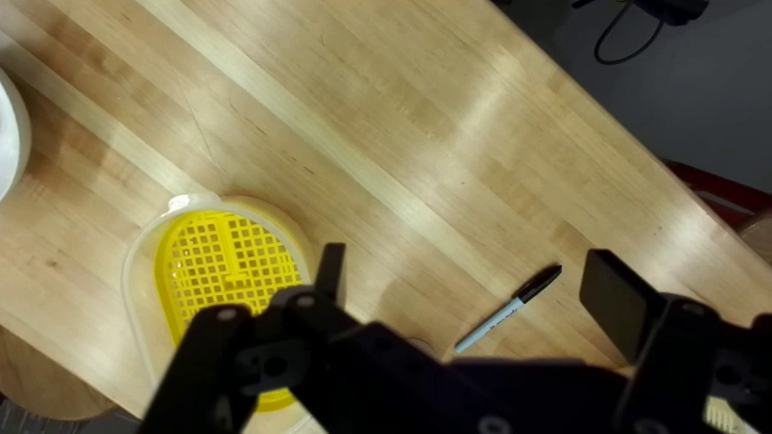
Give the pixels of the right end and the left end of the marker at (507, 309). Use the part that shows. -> (560, 265) and (456, 352)
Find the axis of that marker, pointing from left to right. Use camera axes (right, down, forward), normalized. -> [0.70, -0.68, -0.20]
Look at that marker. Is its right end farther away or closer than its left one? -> closer
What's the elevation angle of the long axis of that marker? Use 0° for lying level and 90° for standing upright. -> 1 degree
